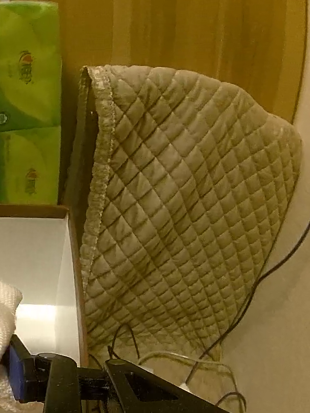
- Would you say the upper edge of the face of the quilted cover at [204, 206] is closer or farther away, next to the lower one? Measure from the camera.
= closer
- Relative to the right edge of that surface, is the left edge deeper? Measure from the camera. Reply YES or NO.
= NO
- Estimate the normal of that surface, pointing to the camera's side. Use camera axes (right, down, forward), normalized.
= [0.41, 0.47, -0.78]
